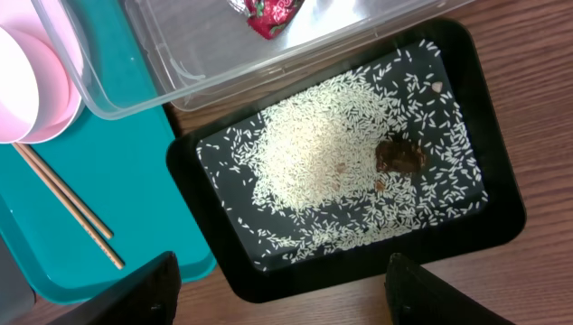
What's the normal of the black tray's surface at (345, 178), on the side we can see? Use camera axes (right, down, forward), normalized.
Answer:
[-0.19, 0.27, -0.94]
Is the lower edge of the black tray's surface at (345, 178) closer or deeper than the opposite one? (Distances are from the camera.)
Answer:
deeper
